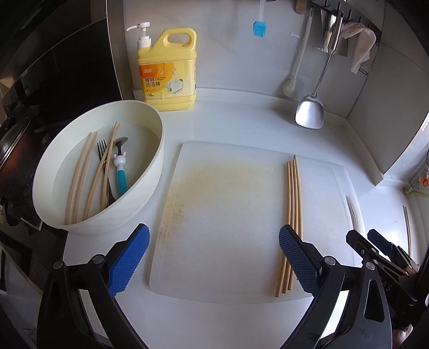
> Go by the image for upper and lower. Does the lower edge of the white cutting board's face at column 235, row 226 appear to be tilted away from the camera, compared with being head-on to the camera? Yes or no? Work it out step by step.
Normal (right, down, forward): (0.06, -0.59, -0.81)
Result: No.
